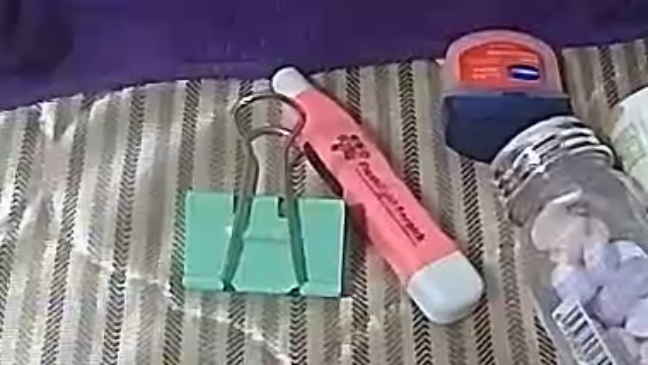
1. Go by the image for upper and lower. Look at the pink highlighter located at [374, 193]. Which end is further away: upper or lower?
The upper end.
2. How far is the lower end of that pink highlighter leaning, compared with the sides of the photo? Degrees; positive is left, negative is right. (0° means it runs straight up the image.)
-37
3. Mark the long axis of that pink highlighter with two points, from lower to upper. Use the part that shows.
[468, 317] and [282, 69]
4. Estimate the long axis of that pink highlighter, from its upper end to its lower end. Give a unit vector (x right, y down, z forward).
(0.52, 0.73, -0.43)
